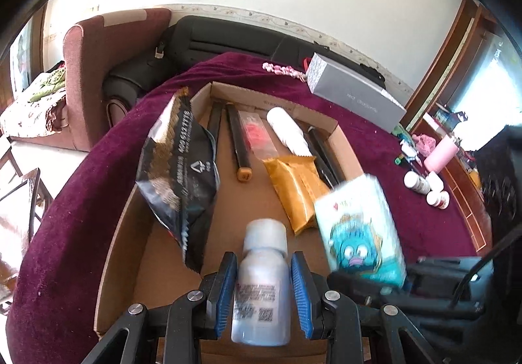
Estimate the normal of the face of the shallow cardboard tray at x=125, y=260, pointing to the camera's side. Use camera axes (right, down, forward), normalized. x=0.99, y=0.09, z=0.08
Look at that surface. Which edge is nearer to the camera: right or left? left
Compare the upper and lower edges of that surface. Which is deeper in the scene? lower
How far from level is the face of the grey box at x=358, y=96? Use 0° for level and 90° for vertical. 89°
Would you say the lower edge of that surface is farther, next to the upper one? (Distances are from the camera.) yes
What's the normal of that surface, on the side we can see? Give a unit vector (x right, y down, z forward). x=-0.08, y=0.72, z=-0.69
